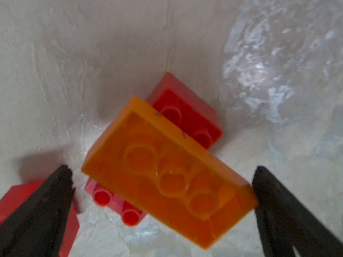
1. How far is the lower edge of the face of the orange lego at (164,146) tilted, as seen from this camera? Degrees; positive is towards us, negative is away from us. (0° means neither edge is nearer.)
-33
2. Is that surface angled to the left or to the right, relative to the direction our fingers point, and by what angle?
4 deg left
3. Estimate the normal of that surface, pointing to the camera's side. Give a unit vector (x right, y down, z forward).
x=-0.02, y=0.49, z=-0.87
